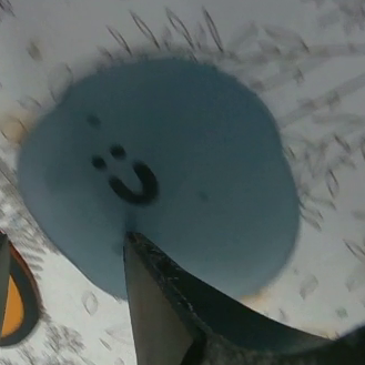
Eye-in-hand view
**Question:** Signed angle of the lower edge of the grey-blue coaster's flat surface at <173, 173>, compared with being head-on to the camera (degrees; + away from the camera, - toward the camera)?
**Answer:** 34

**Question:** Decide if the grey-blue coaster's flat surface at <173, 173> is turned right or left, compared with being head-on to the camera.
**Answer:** Left.

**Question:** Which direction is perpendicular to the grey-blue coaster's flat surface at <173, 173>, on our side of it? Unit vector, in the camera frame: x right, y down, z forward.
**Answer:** x=-0.20, y=0.57, z=-0.80

